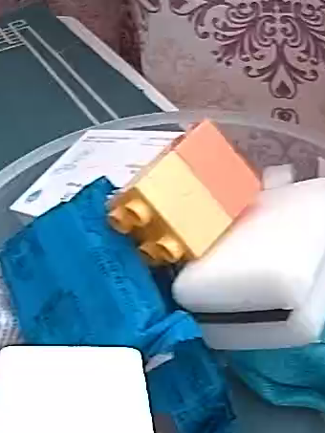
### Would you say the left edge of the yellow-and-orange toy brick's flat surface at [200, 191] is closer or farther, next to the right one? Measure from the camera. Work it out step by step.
Normal (right, down, forward): [0.42, -0.18, -0.89]
Result: closer

